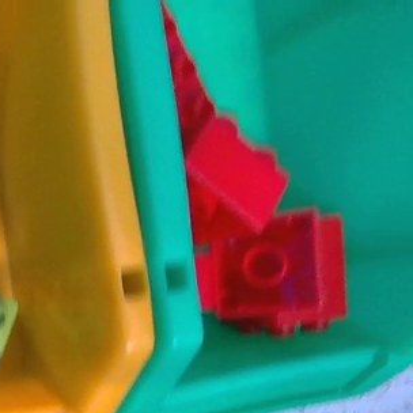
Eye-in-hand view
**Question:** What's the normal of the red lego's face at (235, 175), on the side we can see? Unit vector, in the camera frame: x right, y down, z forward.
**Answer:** [0.58, -0.19, -0.79]

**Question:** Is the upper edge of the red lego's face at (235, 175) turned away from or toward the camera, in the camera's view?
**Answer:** Away from the camera

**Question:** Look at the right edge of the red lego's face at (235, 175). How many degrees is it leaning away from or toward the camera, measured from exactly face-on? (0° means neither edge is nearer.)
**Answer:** 39 deg away from the camera

